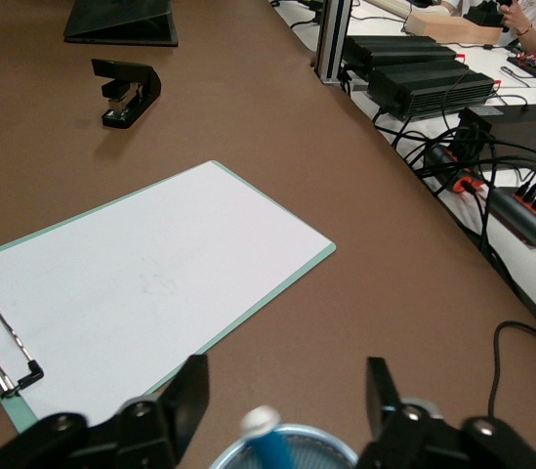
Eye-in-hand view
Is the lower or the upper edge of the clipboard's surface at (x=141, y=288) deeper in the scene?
the upper edge

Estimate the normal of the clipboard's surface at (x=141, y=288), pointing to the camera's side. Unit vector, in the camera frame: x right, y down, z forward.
[0.06, -0.72, -0.69]

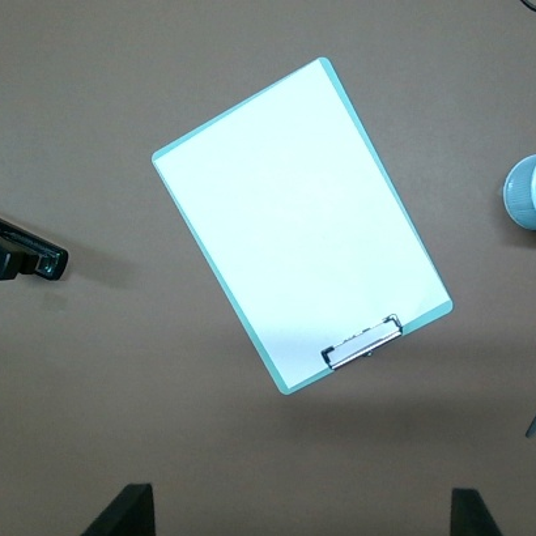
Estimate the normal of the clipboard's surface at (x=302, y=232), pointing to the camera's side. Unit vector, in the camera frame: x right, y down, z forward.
[-0.18, 0.04, -0.98]

